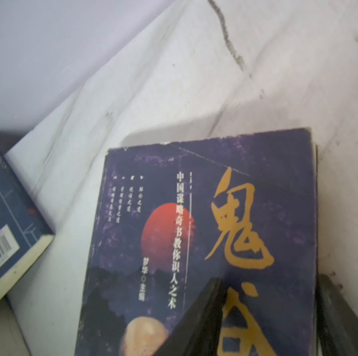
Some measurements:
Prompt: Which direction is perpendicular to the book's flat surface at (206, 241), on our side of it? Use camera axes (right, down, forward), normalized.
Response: [-0.70, -0.12, -0.71]

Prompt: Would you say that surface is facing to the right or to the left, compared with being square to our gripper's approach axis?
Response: Left

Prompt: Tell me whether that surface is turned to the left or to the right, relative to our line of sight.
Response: Left

